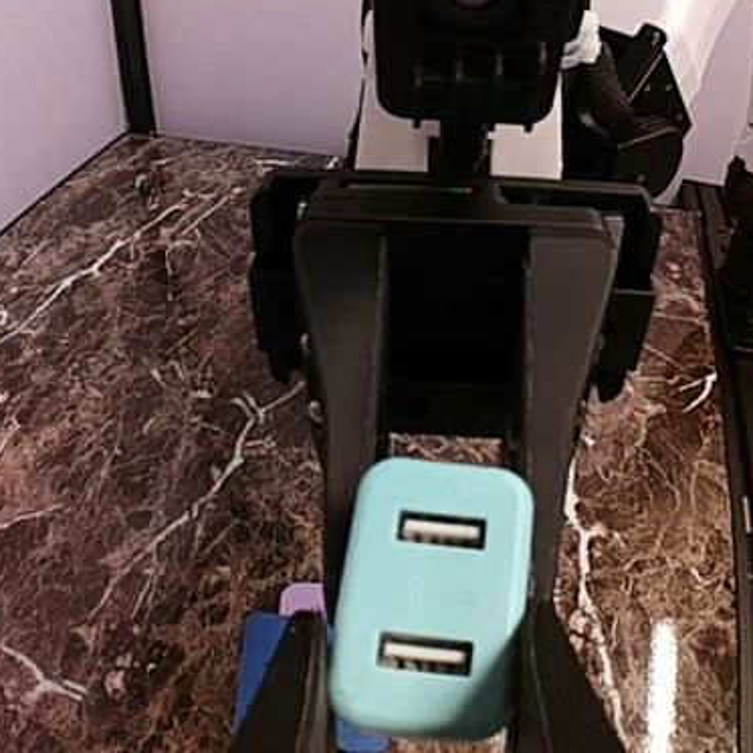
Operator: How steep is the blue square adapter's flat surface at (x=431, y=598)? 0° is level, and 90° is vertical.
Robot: 17 degrees
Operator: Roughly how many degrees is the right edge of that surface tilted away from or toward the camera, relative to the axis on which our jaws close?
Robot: 2 degrees away from the camera
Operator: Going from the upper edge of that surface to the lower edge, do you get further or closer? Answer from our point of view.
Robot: Closer
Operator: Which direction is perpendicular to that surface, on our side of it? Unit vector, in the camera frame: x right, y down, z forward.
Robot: [-0.03, -0.48, -0.87]
